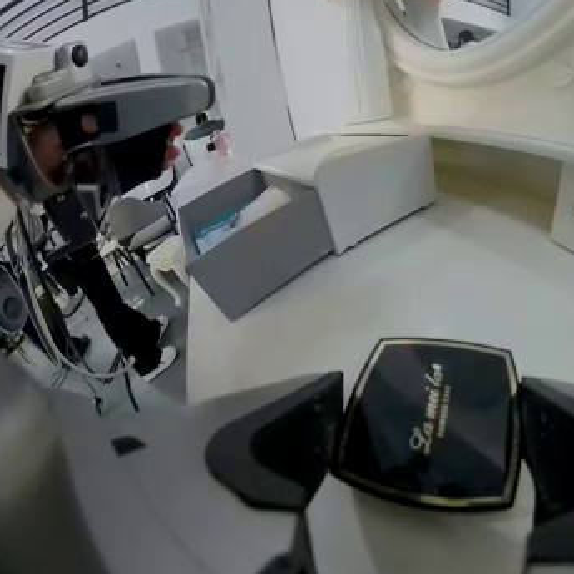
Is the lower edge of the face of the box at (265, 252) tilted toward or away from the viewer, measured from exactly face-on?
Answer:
Away.
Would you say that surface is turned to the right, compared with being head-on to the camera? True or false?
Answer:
True.
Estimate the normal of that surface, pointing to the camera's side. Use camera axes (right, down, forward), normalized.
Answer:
[0.40, 0.37, -0.84]
